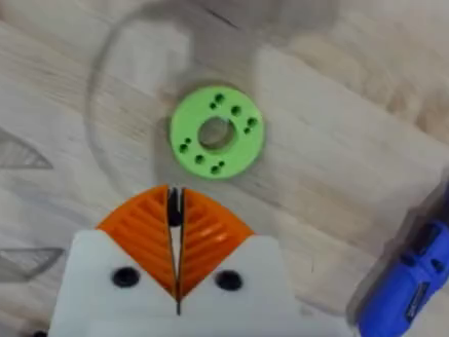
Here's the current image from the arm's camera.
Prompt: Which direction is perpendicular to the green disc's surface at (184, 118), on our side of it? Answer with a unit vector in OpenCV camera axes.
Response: (0.14, 0.33, -0.93)

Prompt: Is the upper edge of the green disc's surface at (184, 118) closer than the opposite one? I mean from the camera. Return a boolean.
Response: True

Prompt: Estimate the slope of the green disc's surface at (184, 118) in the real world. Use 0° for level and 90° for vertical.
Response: 0 degrees

